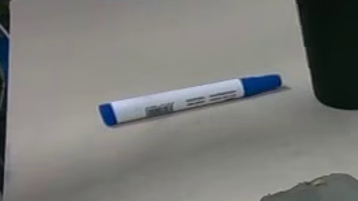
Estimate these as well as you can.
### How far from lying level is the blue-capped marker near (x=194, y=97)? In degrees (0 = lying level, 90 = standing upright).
1°

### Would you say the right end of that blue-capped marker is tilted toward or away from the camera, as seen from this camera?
away from the camera

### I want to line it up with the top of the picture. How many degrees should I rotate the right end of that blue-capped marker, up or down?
turn it 11° down

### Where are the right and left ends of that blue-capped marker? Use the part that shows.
(x=281, y=80) and (x=101, y=116)

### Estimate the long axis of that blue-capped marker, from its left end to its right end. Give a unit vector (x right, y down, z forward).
(0.95, -0.23, 0.19)

